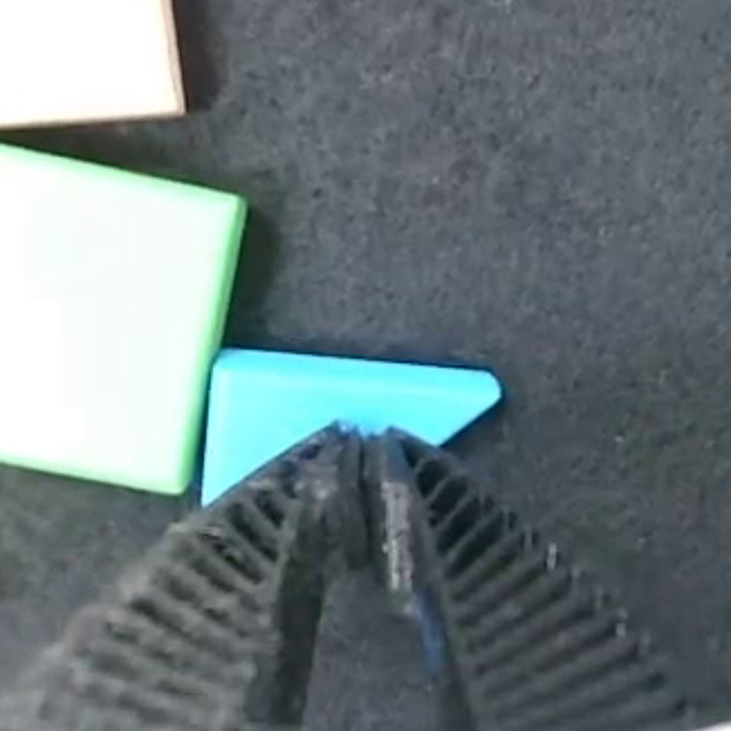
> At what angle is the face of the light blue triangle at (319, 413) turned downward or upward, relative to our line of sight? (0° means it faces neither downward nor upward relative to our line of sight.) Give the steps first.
Normal (right, down, forward): (0.03, 0.18, -0.98)
Result: Downward by 13 degrees.
